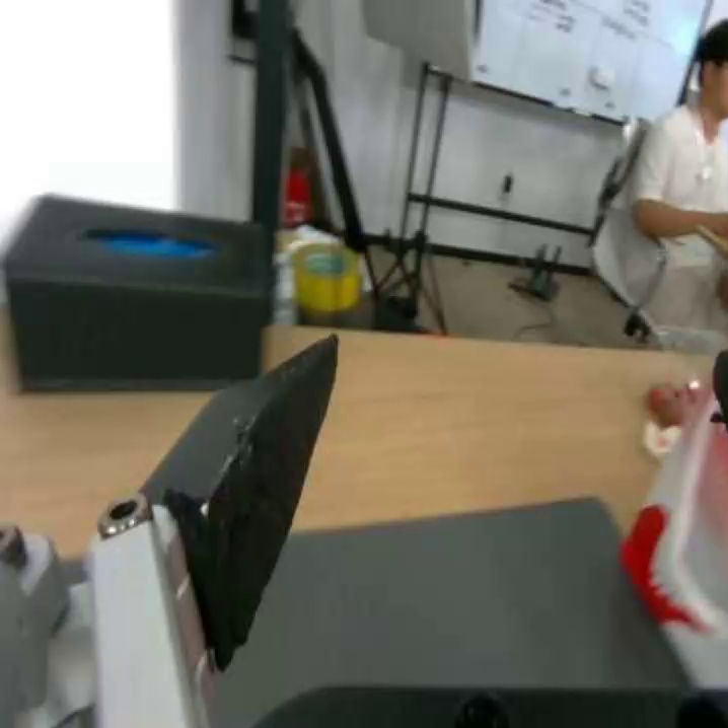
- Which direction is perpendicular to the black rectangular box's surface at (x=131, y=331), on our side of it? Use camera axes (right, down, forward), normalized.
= (0.19, 0.56, -0.81)
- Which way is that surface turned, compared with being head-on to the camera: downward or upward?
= Downward
